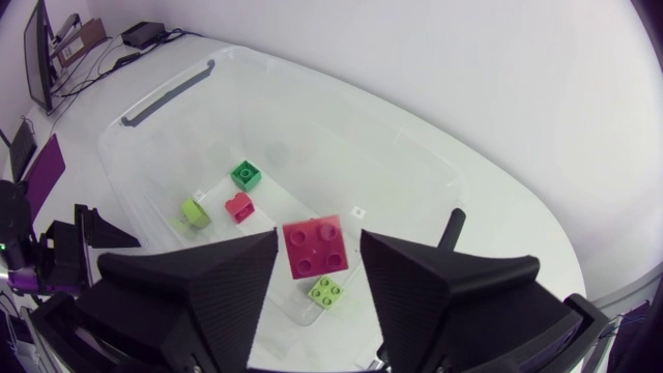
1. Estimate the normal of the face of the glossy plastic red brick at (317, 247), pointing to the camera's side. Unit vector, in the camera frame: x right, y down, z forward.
[0.05, -0.12, -0.99]
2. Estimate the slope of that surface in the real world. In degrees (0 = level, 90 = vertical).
24 degrees
